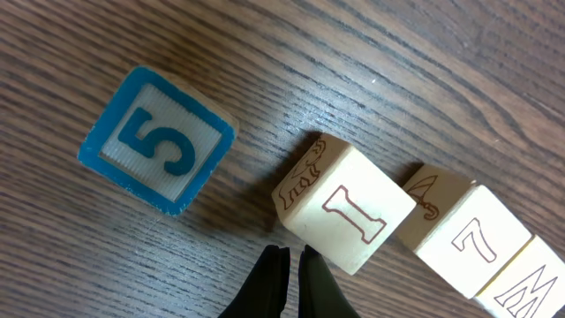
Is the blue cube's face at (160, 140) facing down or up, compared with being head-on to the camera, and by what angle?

down by 8 degrees

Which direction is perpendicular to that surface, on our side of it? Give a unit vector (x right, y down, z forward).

x=0.12, y=0.20, z=-0.97

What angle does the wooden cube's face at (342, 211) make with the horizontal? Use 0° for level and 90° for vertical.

2 degrees

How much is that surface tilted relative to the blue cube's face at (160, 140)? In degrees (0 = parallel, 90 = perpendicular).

2 degrees

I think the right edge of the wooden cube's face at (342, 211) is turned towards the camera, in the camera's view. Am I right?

no

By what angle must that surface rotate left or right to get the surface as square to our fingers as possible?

turn it left by 6 degrees

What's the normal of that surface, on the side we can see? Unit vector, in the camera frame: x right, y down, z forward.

x=0.10, y=0.17, z=-0.98

